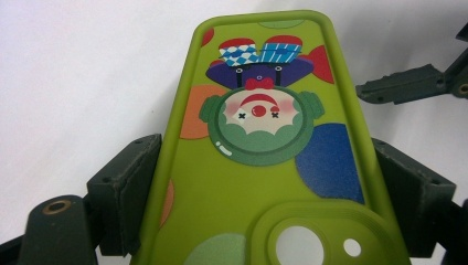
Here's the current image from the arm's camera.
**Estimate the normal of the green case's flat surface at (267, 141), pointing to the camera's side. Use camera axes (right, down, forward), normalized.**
(-0.13, -0.55, -0.82)

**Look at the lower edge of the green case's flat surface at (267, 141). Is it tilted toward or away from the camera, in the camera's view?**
toward the camera

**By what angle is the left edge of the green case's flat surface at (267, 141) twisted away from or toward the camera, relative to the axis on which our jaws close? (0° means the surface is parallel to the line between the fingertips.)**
away from the camera by 8°

